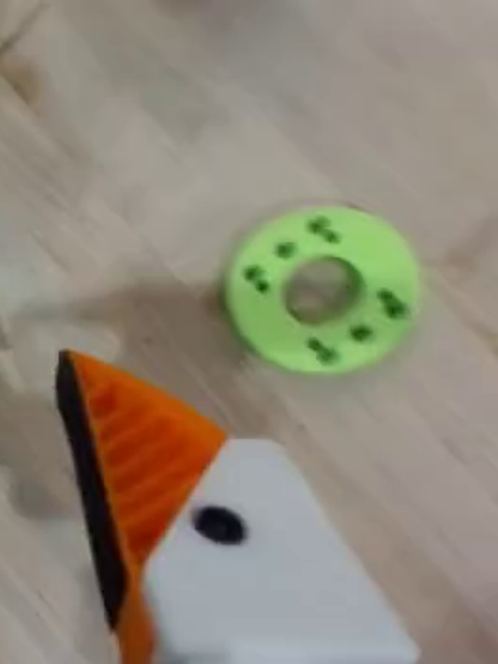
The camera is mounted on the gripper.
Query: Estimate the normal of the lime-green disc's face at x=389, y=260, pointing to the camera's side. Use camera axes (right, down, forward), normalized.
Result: x=0.17, y=0.08, z=-0.98
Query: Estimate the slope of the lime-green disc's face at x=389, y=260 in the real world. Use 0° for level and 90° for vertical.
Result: 0°
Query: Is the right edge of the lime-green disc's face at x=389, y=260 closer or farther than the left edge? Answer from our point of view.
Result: farther
